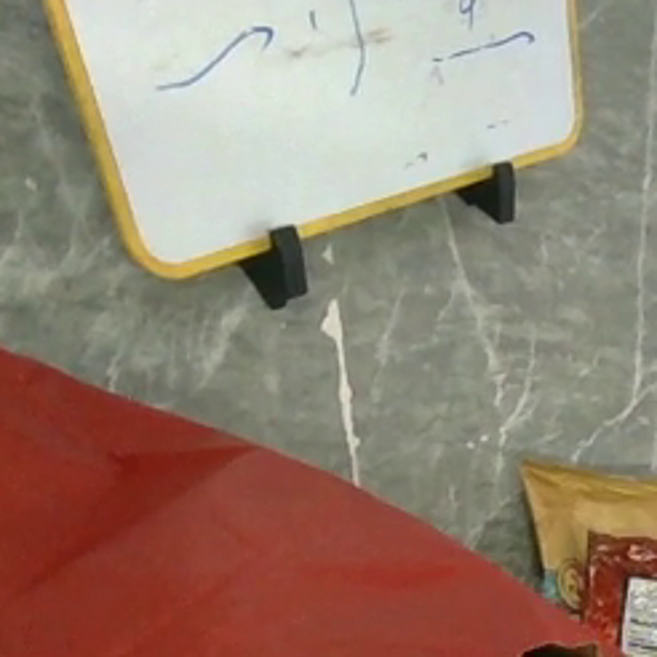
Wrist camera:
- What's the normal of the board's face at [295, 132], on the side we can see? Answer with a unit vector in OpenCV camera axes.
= x=0.63, y=0.13, z=-0.77
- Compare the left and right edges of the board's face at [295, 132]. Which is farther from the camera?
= The right edge.
